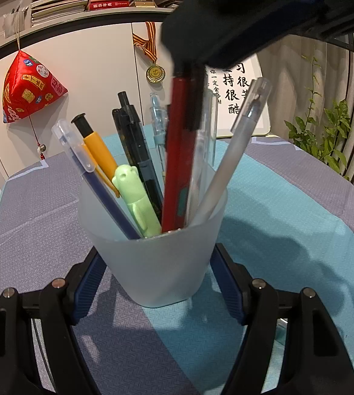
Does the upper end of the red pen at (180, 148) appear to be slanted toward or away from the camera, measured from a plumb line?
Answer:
Away.
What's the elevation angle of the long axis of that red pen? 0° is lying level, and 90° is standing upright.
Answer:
79°.
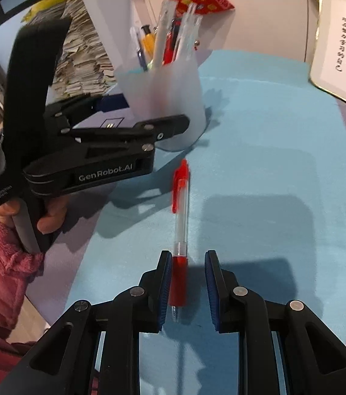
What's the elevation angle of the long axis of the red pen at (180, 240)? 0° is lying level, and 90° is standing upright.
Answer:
1°.
